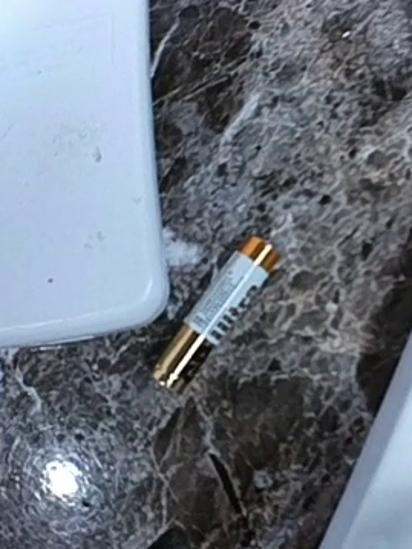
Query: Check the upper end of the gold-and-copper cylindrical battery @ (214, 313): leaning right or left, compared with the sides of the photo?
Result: Right.
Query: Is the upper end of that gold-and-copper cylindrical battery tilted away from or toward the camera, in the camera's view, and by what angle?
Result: 0°.
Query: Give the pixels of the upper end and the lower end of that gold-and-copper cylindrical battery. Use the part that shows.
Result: (267, 242) and (162, 385)
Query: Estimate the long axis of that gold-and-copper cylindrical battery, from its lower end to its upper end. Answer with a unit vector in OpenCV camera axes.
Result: (0.61, -0.79, 0.05)
